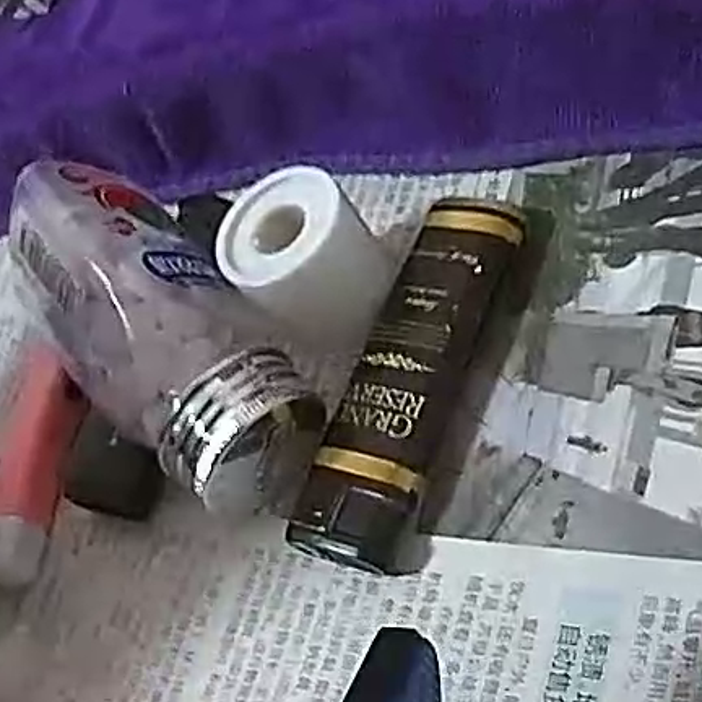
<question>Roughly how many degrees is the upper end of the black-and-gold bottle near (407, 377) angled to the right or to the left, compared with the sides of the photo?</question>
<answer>To the right by 23°</answer>
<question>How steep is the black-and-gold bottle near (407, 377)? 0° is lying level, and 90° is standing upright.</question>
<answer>1°</answer>
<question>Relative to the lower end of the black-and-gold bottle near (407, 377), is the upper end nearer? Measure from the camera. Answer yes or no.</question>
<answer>No</answer>
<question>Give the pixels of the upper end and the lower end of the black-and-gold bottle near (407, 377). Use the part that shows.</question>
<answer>(487, 195) and (332, 562)</answer>
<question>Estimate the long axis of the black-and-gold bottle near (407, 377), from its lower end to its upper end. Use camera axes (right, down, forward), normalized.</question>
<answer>x=0.39, y=-0.86, z=0.34</answer>
